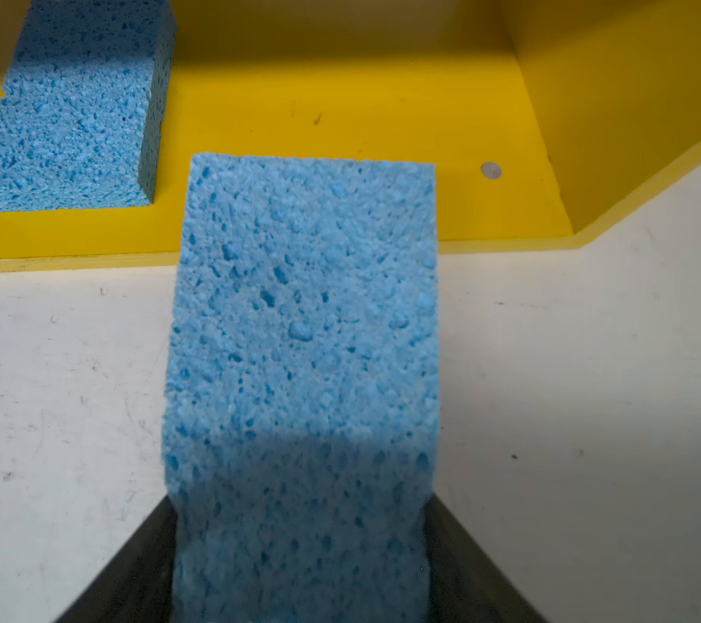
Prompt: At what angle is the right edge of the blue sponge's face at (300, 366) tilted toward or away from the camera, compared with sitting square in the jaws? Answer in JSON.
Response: {"direction": "toward", "degrees": 1}

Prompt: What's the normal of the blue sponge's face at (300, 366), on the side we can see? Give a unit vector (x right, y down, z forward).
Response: [0.13, -0.25, -0.96]

